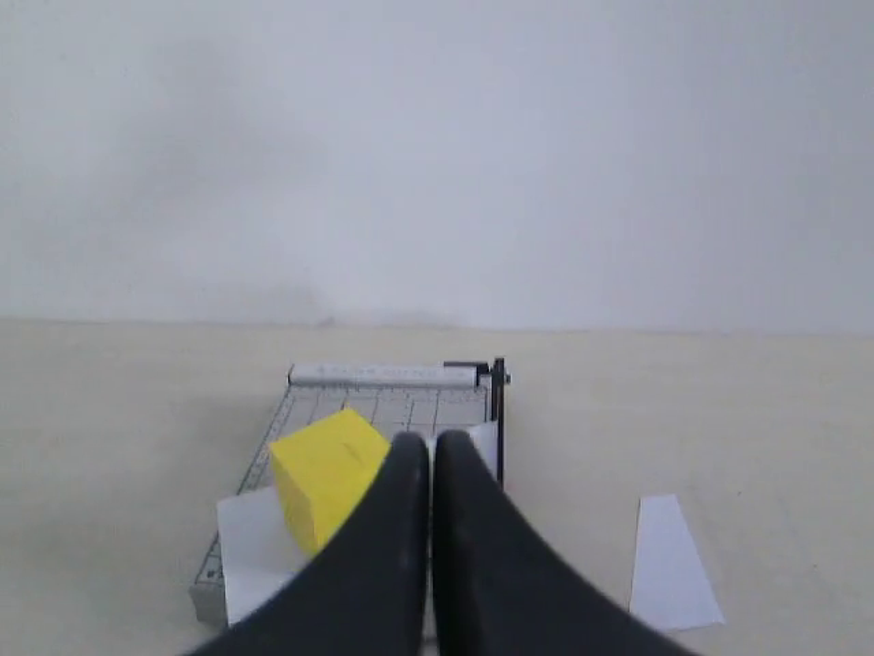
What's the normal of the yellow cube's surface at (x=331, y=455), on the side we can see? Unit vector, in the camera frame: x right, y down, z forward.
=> (-0.05, -0.85, -0.53)
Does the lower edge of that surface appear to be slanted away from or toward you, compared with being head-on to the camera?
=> Toward me
